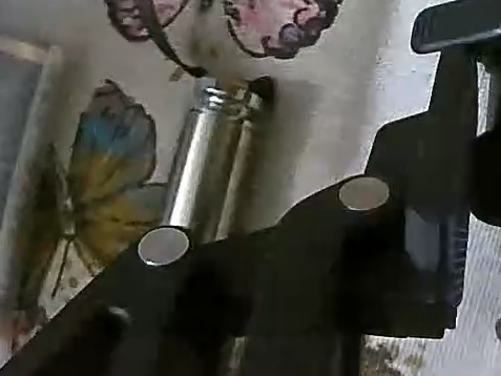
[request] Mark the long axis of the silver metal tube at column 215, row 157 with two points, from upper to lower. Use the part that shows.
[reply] column 236, row 72 and column 197, row 242
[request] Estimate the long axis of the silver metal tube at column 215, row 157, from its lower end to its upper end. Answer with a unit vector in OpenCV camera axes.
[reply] [0.23, -0.97, 0.09]
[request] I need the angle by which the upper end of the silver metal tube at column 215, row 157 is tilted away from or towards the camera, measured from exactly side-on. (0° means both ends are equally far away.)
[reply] 7 degrees away from the camera
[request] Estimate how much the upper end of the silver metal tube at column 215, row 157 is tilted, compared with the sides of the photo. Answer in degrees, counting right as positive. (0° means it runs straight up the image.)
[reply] 13
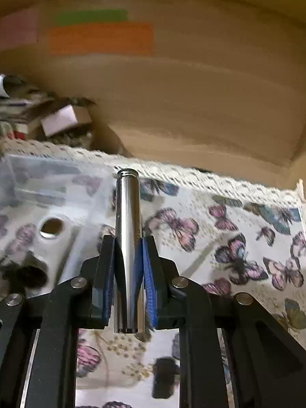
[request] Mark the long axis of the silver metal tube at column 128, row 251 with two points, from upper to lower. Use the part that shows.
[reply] column 127, row 168 and column 128, row 333
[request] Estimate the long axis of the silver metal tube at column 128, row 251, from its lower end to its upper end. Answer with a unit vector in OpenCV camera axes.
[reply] [-0.08, -0.83, 0.55]
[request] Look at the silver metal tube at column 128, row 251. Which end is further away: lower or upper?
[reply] the upper end
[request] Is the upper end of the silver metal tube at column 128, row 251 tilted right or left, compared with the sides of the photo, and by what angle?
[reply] 0 degrees
